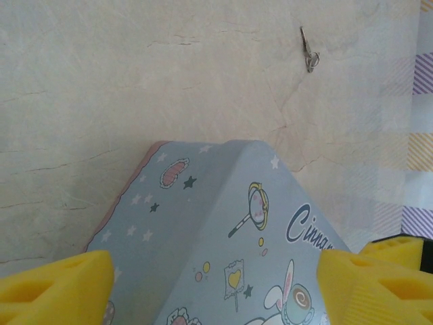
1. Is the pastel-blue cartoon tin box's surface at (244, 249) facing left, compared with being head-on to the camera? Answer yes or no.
No.
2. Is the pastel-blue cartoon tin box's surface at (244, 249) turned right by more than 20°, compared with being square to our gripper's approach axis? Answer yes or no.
Yes.
